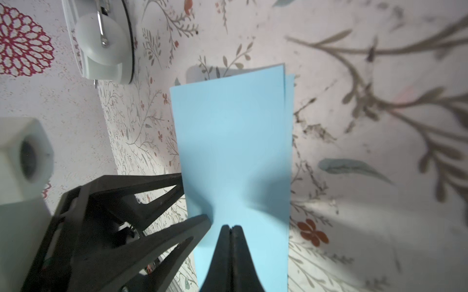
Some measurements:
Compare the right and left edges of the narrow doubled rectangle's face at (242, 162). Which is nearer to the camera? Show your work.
Normal (right, down, forward): x=-0.52, y=0.25, z=-0.81
Result: right
